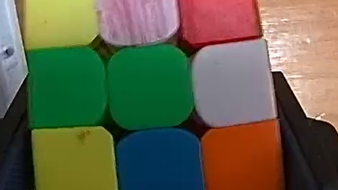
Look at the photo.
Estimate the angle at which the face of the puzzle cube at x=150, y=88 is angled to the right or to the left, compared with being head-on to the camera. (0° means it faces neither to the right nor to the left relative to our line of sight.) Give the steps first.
Normal (right, down, forward): x=-0.01, y=0.04, z=-1.00
Result: 3° left
